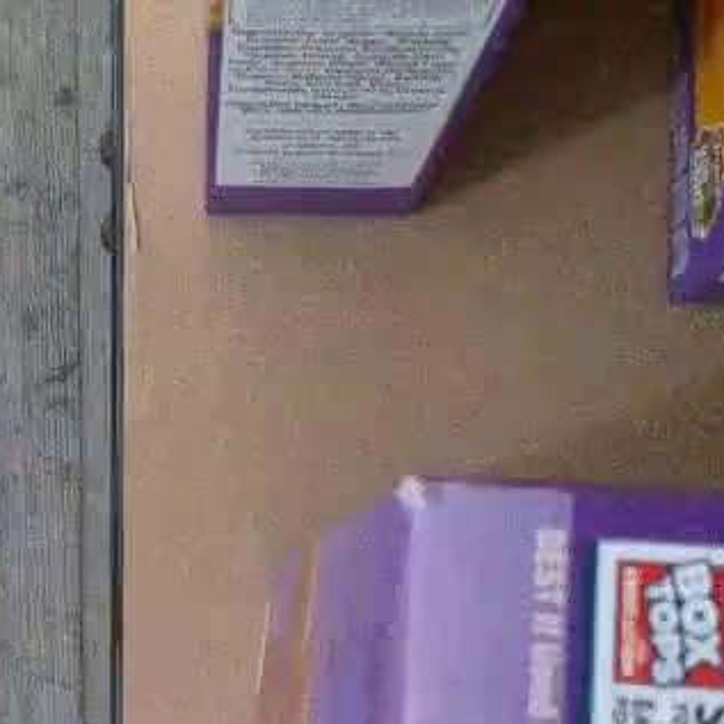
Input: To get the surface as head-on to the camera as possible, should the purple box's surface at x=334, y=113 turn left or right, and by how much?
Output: Turn it left by 2 deg
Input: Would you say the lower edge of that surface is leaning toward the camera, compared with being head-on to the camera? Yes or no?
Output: No
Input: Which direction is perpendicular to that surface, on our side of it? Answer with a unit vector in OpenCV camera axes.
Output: (0.01, 0.98, -0.17)
